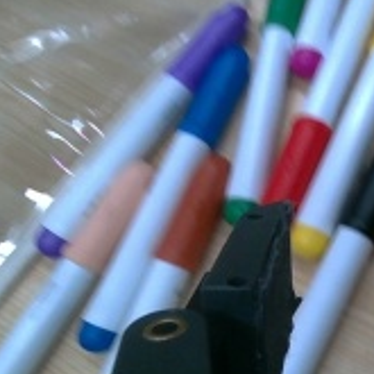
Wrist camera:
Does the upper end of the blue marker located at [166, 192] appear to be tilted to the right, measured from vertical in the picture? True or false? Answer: True
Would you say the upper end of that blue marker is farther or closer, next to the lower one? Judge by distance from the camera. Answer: Farther
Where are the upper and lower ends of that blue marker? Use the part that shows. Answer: [242, 48] and [84, 349]
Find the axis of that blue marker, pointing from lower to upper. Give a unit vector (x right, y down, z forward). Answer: (0.44, -0.88, 0.19)
